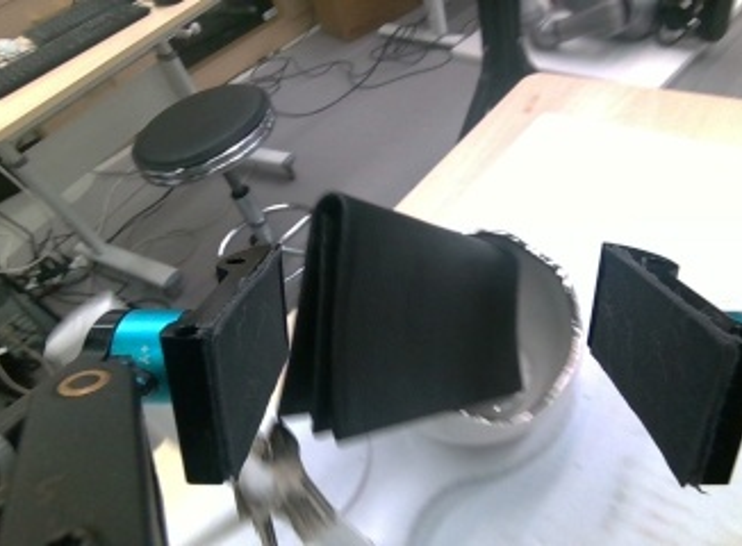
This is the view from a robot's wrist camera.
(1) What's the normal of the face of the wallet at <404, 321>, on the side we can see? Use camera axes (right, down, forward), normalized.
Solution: [0.76, 0.05, -0.65]
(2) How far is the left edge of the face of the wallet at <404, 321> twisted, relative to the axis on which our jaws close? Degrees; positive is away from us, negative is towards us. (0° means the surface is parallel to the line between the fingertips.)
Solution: -52
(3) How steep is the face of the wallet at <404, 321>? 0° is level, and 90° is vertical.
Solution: 77 degrees
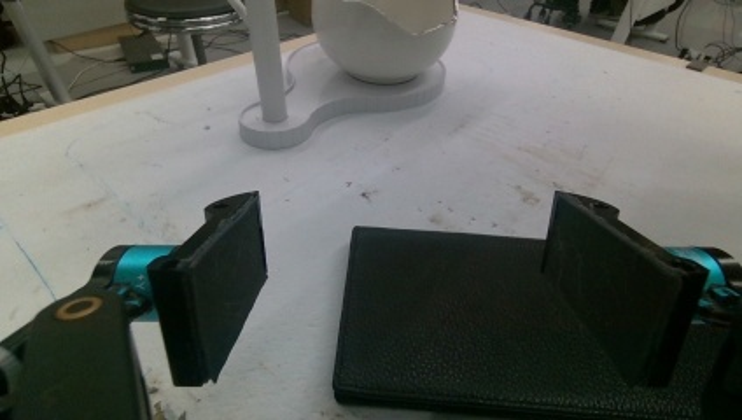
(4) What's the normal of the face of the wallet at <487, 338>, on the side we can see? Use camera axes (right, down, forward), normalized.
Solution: [0.05, -0.73, -0.68]
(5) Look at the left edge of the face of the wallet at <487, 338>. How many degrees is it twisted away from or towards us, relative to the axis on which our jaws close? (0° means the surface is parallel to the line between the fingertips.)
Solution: towards us by 3 degrees
